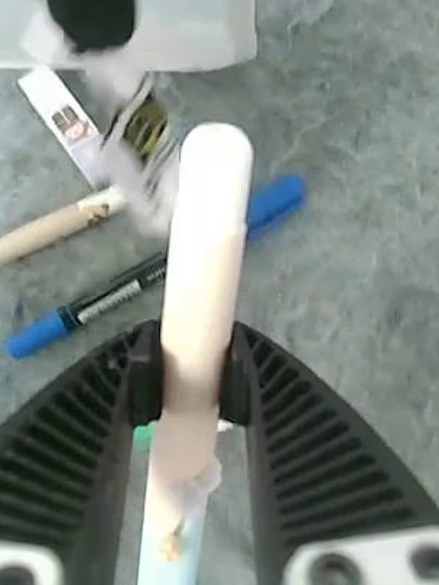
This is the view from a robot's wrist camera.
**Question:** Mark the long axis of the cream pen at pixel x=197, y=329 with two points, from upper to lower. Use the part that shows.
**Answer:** x=217, y=122 and x=175, y=558

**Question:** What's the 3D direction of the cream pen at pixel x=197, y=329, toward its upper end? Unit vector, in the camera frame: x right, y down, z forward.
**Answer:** x=0.10, y=-0.93, z=-0.36

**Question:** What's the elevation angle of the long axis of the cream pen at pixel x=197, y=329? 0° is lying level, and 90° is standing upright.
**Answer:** 34°

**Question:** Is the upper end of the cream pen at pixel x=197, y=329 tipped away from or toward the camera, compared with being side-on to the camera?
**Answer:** Toward

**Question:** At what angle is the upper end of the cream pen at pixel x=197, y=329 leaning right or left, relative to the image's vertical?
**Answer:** 6° right

